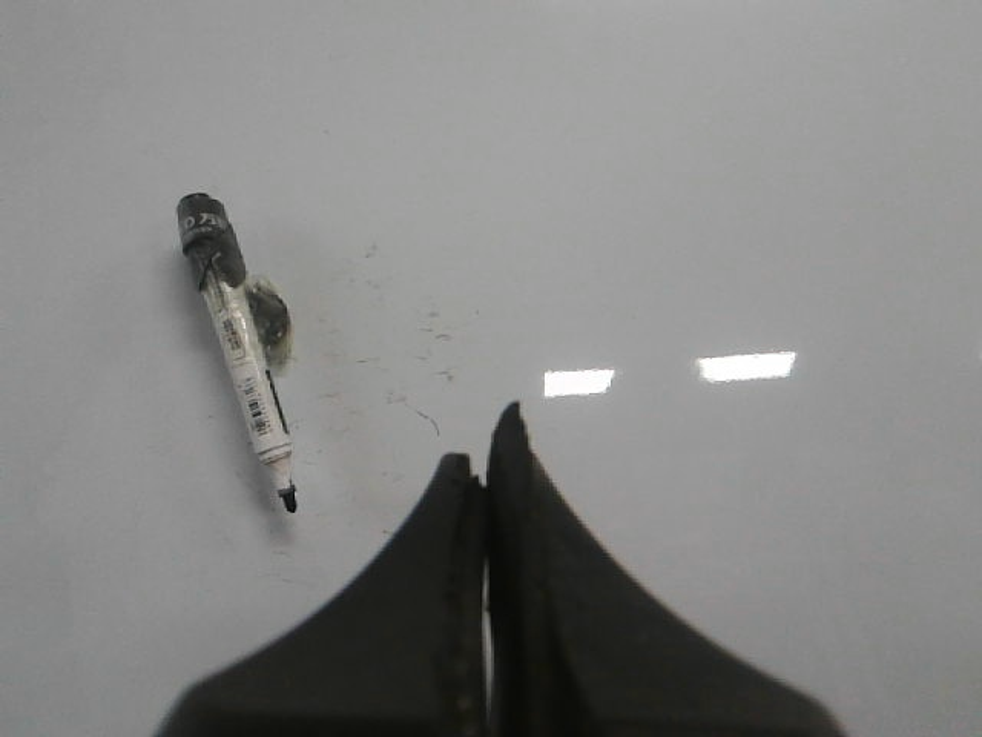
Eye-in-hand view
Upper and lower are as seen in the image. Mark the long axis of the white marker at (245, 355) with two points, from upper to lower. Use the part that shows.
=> (193, 193) and (293, 511)
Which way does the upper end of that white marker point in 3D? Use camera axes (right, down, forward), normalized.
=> [-0.32, -0.95, 0.04]
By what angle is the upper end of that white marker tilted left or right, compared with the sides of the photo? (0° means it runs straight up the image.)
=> Left by 17 degrees.
